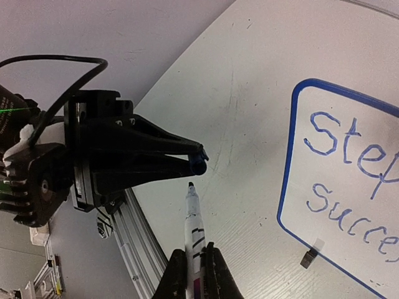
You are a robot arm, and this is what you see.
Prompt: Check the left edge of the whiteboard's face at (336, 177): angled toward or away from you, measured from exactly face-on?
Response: away from me

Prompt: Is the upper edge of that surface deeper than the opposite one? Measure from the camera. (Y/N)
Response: N

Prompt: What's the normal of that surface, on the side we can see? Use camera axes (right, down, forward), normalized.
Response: [-0.76, 0.50, -0.41]

